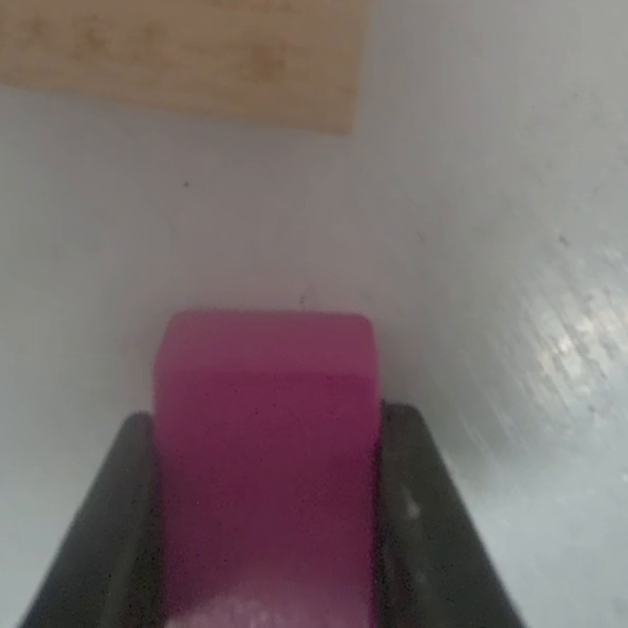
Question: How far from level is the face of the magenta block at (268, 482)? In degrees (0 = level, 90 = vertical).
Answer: 8 degrees

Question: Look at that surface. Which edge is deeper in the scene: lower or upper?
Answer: The lower edge

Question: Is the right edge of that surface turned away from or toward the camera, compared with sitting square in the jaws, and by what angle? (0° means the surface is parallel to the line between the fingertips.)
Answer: Toward the camera by 4 degrees

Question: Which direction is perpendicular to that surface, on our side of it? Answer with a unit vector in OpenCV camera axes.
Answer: x=0.09, y=0.39, z=-0.92

